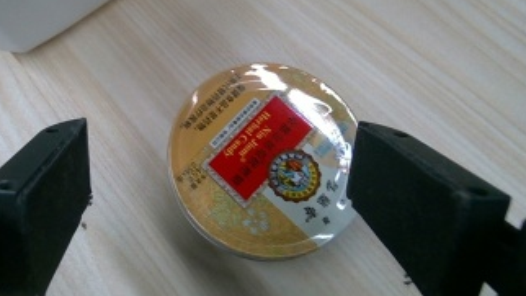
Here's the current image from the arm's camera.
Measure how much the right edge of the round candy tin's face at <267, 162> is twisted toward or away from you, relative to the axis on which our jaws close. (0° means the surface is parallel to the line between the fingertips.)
Toward me by 2°
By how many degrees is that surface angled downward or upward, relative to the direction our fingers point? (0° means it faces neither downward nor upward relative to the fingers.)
Upward by 38°
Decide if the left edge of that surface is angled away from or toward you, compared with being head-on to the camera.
Toward me
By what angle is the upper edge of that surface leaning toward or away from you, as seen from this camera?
Away from me by 12°
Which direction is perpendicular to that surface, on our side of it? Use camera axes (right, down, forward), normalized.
x=0.17, y=-0.24, z=-0.95
